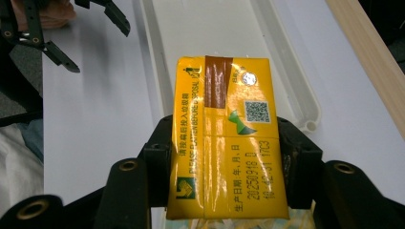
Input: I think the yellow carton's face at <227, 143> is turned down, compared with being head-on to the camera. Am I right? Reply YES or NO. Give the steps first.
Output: Normal (right, down, forward): (0.01, -0.31, -0.95)
Result: NO
